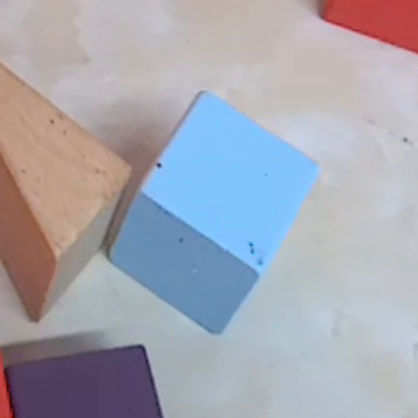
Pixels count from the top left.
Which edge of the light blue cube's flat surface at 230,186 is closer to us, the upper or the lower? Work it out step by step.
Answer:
Normal (right, down, forward): x=0.27, y=-0.48, z=-0.83
Result: lower
